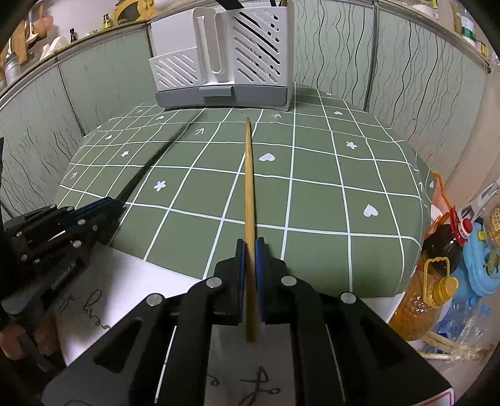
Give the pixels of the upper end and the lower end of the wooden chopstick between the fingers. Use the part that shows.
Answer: <247, 117> and <251, 341>
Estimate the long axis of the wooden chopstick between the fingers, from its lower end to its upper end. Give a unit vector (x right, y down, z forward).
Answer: [-0.02, -0.78, 0.62]
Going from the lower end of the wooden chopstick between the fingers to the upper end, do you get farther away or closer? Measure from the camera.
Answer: farther away
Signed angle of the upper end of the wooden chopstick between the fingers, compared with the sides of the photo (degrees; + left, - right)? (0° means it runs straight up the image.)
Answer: 1
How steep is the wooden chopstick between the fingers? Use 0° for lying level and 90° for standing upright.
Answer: 1 degree
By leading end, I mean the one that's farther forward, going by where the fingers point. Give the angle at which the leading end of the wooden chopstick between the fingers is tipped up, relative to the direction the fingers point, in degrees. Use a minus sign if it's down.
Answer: 36
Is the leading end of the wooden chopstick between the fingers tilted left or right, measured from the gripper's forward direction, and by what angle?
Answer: 1 degree left
